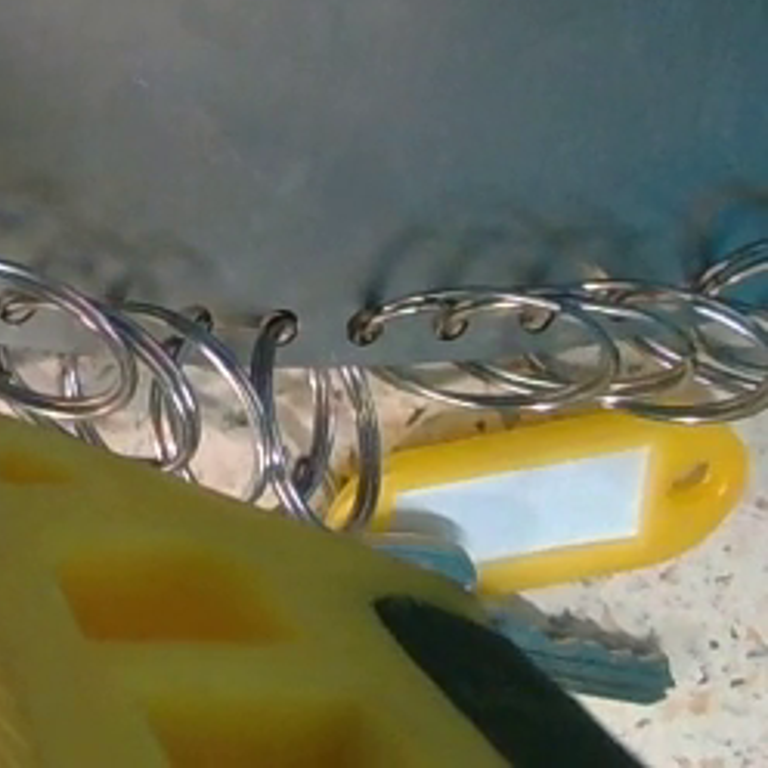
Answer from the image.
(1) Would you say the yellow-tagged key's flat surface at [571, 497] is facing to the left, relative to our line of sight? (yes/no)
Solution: No
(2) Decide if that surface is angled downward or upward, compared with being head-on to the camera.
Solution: Downward
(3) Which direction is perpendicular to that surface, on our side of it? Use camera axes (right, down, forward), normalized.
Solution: (0.46, 0.46, -0.75)
